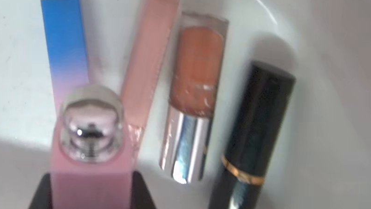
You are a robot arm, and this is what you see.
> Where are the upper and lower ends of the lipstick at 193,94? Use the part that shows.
206,15 and 179,182
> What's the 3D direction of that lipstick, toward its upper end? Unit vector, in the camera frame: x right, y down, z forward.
x=0.21, y=-0.92, z=-0.34
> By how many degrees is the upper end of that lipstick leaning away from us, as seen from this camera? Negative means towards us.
-19
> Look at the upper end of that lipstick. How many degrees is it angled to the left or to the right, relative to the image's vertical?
Right by 9 degrees.
